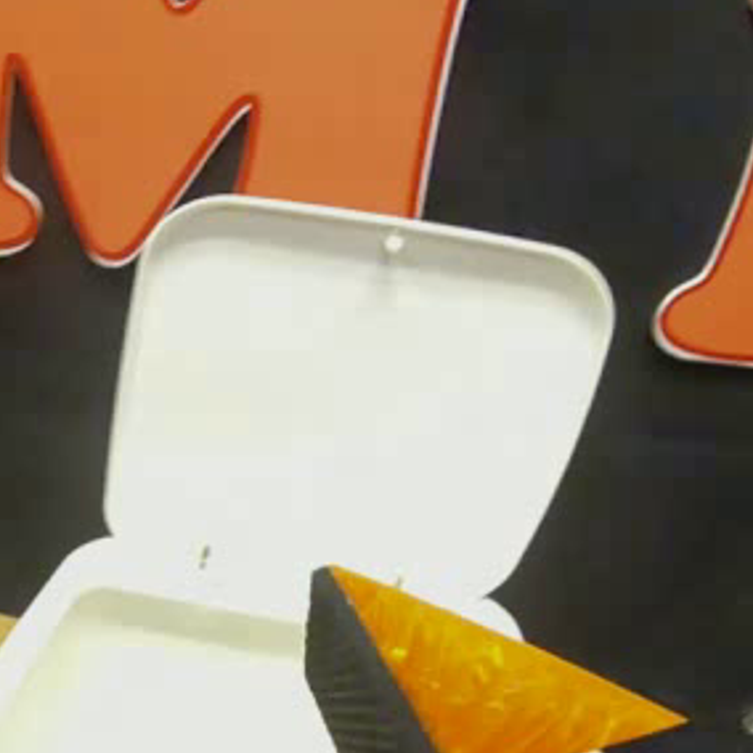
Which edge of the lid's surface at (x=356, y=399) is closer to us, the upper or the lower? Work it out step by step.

Normal (right, down, forward): x=0.01, y=0.39, z=-0.92
Result: the upper edge

